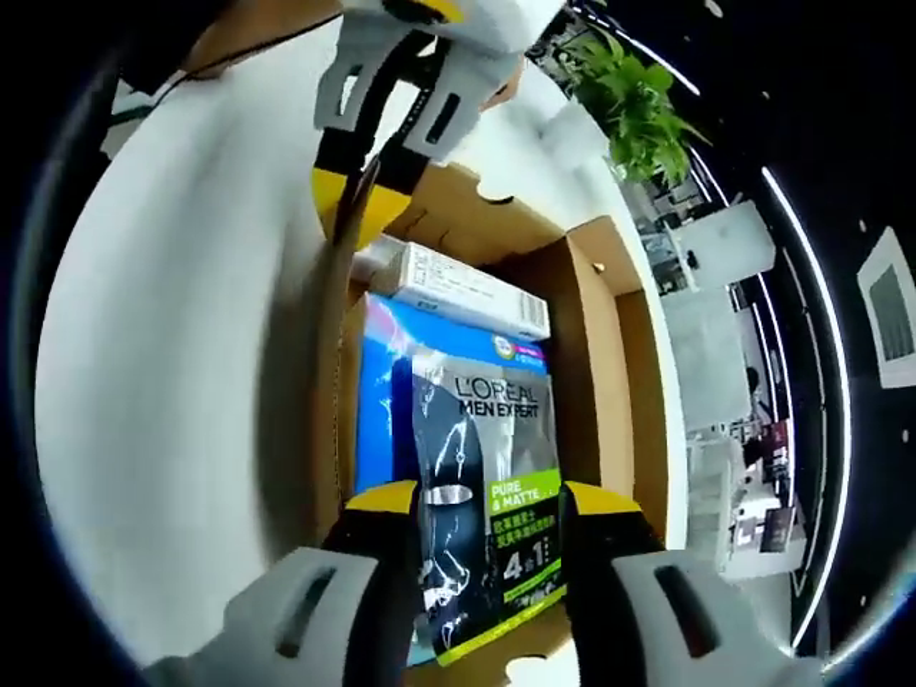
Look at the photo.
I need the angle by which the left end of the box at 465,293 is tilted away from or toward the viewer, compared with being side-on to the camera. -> Toward by 36 deg
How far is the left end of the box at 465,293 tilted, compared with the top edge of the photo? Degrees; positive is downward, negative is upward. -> -21
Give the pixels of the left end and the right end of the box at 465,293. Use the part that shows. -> 378,262 and 552,327
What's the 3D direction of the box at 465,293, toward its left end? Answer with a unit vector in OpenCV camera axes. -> [-0.81, -0.21, -0.55]
